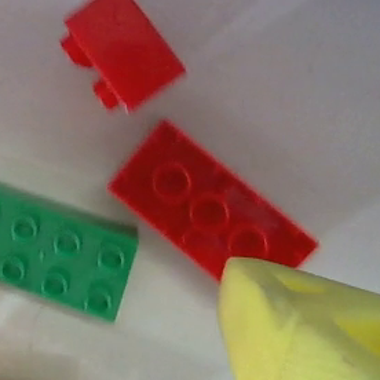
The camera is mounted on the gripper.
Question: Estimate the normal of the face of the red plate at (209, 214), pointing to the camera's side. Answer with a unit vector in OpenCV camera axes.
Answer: x=0.12, y=0.18, z=-0.98

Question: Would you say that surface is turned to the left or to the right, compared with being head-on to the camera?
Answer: Right.

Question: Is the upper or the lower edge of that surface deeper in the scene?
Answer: The lower edge.

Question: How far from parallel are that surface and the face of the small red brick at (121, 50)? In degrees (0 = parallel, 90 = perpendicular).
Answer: 1°.

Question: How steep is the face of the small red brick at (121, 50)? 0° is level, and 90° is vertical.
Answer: 2°.

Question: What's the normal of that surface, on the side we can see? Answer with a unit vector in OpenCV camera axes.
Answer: x=0.13, y=0.18, z=-0.98

